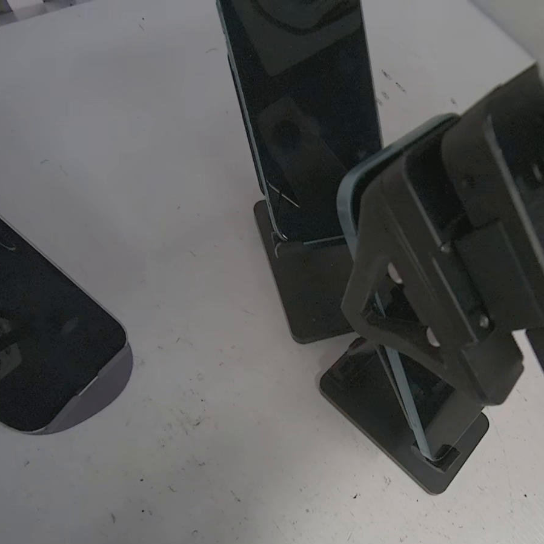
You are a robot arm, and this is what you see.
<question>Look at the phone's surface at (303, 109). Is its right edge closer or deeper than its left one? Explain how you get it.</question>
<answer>Normal (right, down, forward): [0.09, 0.08, -0.99]
Result: deeper</answer>
